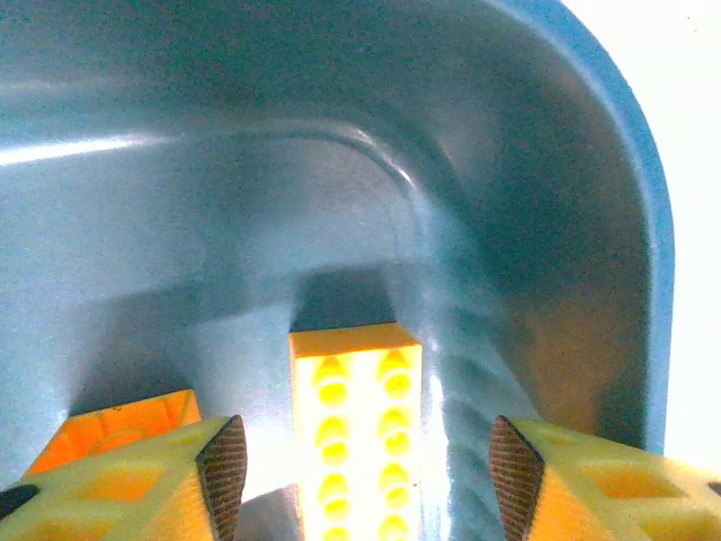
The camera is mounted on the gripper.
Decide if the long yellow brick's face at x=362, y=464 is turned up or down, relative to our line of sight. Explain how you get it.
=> Normal (right, down, forward): (0.22, 0.22, -0.95)
Result: Down
